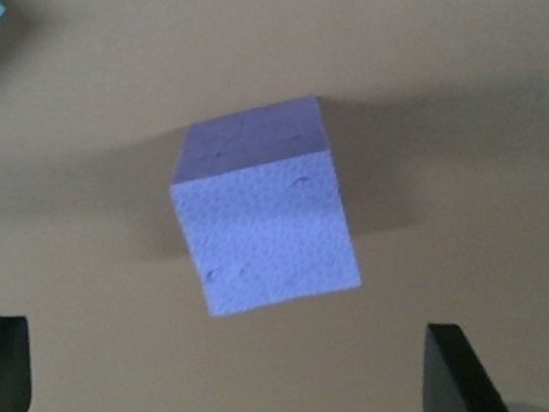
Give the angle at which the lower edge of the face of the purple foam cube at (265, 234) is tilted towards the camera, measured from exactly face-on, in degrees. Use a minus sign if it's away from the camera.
-29

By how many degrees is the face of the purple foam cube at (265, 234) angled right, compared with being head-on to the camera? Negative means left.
-1

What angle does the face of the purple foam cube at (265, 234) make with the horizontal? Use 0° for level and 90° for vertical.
1 degree.

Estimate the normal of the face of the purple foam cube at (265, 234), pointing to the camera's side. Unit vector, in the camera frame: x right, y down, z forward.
(-0.01, 0.45, -0.89)

